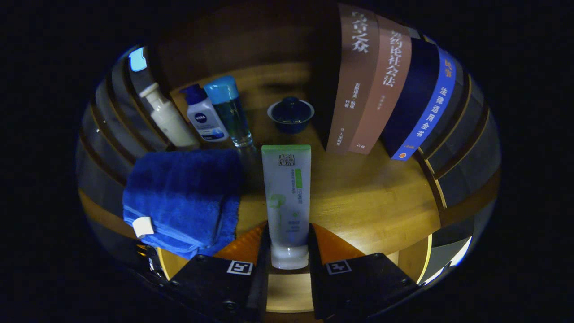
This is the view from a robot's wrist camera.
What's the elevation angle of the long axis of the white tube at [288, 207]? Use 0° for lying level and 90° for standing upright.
32°.

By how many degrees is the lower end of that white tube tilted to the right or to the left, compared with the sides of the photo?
Right by 2°.

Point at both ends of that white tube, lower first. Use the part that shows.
[290, 269] and [287, 144]

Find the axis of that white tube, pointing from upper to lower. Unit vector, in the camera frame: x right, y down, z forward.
(0.02, 1.00, -0.02)

